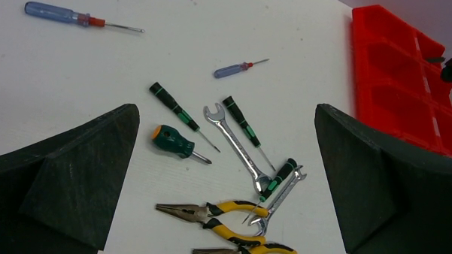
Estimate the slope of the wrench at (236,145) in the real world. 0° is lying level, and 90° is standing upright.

0 degrees.

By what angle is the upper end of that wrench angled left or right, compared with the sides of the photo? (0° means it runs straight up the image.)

35 degrees left.

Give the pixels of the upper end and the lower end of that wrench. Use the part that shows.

(208,104) and (266,189)

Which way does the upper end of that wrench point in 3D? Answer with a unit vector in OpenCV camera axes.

(-0.57, -0.82, -0.03)

